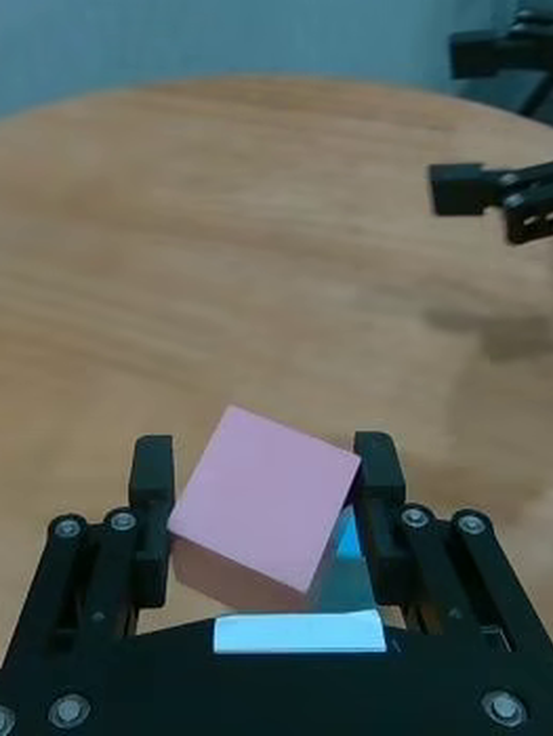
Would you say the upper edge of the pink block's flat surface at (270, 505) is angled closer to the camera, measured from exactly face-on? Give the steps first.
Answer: Normal (right, down, forward): x=0.03, y=-0.57, z=-0.82
Result: nope
